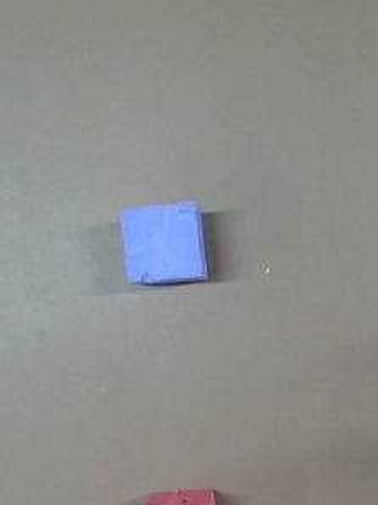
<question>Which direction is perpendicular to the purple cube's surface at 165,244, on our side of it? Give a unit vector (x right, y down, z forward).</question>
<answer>(-0.10, -0.06, -0.99)</answer>
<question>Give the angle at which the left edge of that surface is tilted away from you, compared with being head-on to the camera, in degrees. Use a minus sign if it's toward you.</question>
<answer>8</answer>
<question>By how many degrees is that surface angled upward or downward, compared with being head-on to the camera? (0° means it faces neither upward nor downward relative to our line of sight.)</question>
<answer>4 degrees upward</answer>
